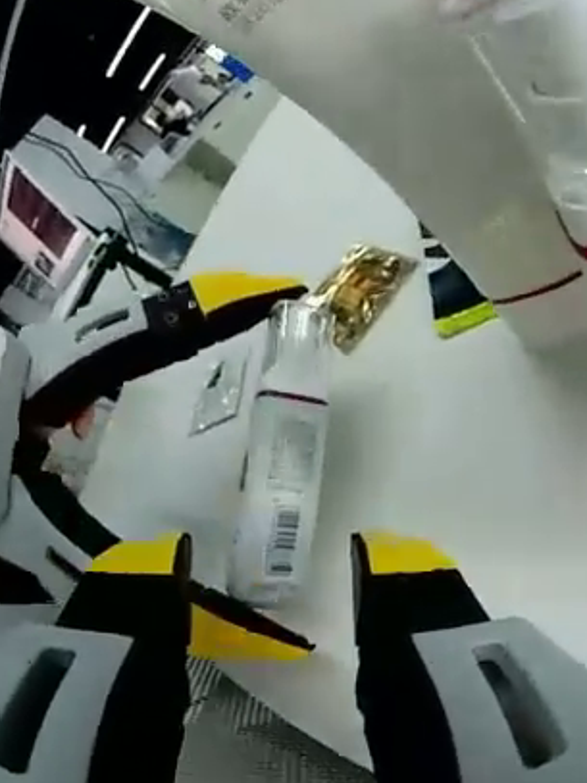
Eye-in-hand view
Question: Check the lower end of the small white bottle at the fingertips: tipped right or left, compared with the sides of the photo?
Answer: Left

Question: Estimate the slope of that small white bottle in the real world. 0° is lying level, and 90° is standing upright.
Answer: 9°

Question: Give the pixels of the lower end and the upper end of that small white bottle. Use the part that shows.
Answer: x=263, y=605 and x=306, y=303

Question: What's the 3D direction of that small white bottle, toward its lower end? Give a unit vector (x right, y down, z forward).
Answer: x=-0.13, y=0.96, z=-0.27

